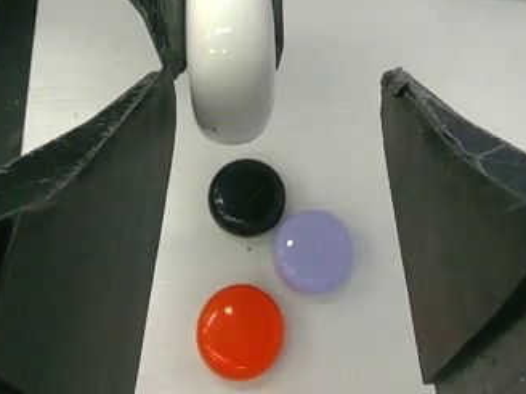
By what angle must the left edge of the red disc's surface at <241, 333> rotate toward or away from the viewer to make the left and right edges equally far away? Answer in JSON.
{"turn": "away", "degrees": 2}

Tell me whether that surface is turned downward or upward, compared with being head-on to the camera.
Up.

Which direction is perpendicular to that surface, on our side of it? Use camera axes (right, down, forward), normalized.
(0.06, -0.33, -0.94)

